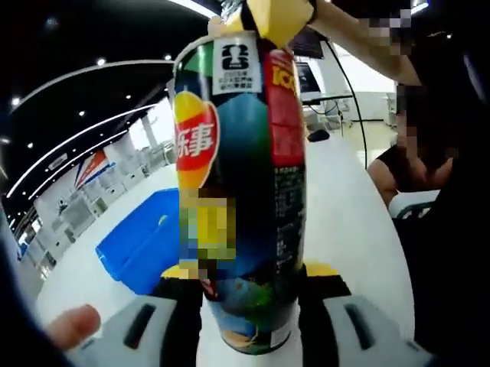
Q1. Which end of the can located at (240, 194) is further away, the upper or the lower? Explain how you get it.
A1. Ends: upper (230, 32); lower (259, 354)
Axis, lower to upper (right, down, forward): x=-0.08, y=-0.99, z=-0.14
Result: Lower

